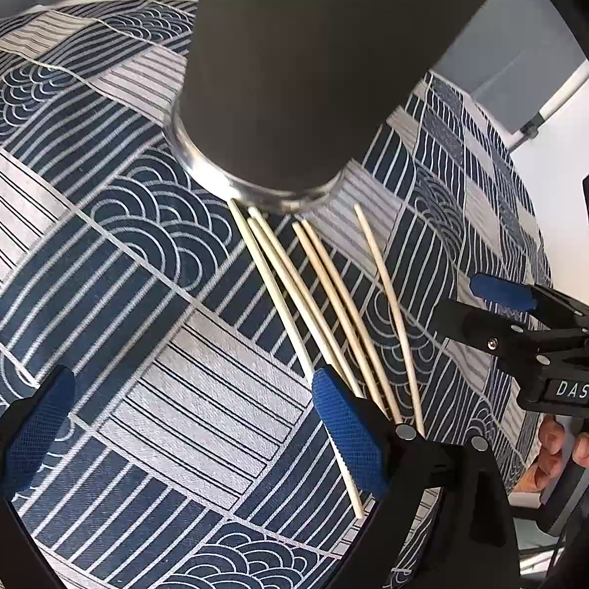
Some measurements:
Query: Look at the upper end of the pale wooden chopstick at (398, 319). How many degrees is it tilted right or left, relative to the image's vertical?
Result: Left by 16 deg
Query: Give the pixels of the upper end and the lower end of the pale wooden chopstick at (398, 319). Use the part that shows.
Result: (355, 204) and (421, 438)
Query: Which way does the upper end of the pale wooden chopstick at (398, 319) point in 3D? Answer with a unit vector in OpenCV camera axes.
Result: [-0.32, -0.94, 0.10]
